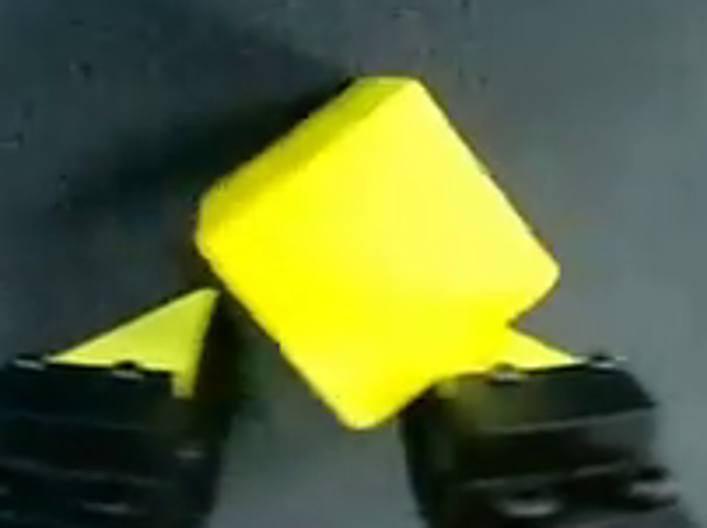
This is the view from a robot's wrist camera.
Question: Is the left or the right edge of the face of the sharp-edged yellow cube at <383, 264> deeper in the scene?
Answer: Right.

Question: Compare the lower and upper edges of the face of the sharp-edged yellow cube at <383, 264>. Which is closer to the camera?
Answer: Upper.

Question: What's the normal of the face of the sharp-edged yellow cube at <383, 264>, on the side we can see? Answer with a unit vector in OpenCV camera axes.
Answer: [0.25, 0.21, -0.95]

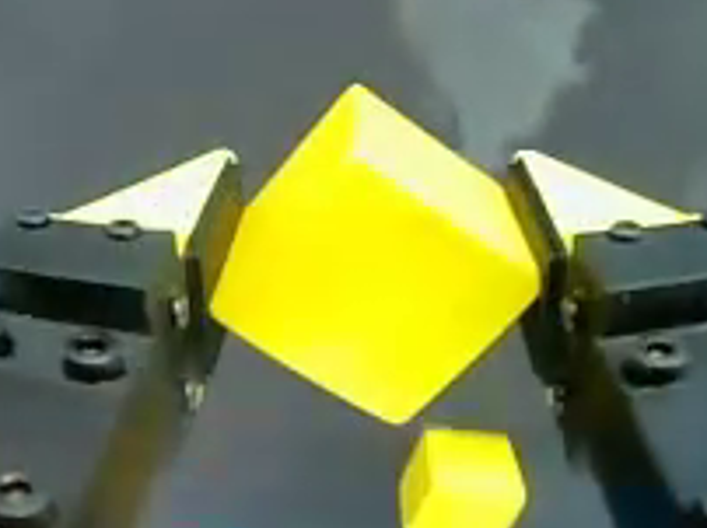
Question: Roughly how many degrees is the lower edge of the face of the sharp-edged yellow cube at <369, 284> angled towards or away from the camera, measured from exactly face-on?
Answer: Away by 34 deg.

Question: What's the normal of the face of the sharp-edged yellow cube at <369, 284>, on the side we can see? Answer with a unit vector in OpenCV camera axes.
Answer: [-0.20, 0.52, -0.83]

